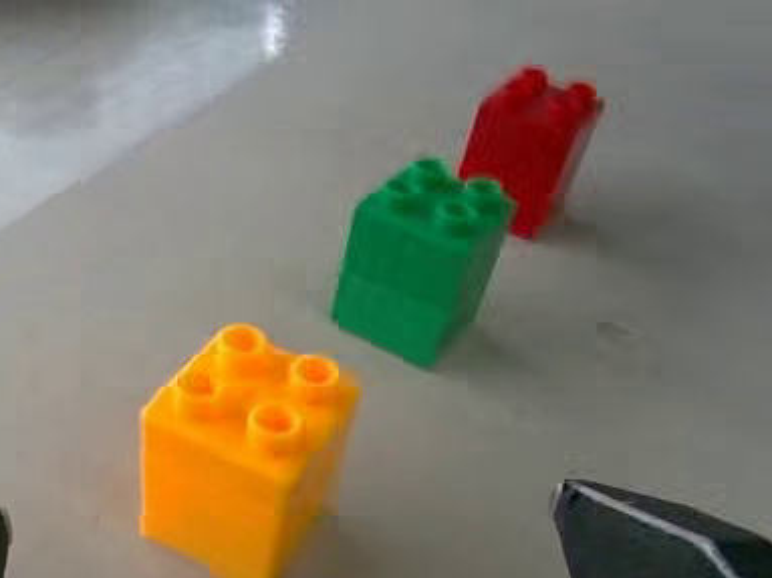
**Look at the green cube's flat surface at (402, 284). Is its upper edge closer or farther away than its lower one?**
closer

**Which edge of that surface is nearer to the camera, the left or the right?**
right

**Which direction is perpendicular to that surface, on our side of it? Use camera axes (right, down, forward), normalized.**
x=-0.38, y=0.35, z=-0.85

